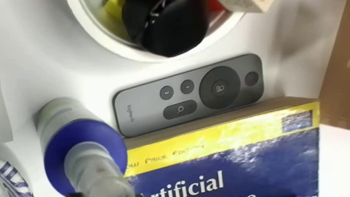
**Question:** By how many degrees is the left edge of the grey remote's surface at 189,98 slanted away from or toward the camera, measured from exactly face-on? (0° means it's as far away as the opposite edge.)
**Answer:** Toward by 25°.

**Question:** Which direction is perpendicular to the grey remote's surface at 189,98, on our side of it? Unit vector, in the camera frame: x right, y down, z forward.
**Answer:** x=0.38, y=0.07, z=-0.92

